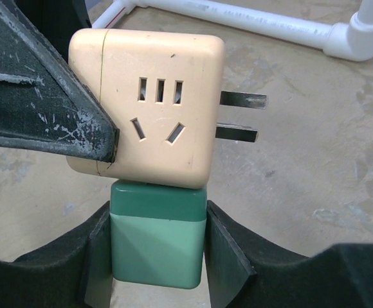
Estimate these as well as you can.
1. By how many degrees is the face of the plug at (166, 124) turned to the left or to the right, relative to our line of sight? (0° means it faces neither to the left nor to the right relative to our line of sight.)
6 degrees to the left
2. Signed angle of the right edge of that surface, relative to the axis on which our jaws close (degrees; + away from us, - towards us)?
-7
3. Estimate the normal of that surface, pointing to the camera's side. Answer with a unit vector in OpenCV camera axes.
(-0.04, 0.15, -0.99)
